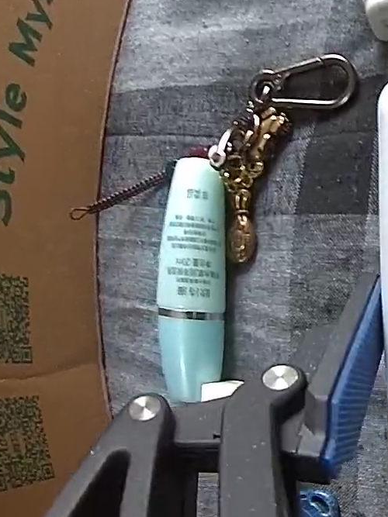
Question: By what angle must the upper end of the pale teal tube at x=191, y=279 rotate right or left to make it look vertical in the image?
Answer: turn it 1° left

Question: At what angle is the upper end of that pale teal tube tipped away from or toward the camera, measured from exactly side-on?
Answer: 1° away

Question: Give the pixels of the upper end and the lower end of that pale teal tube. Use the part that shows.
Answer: x=200, y=157 and x=194, y=402

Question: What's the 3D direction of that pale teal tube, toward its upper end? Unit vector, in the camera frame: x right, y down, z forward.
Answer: x=0.07, y=-1.00, z=0.06

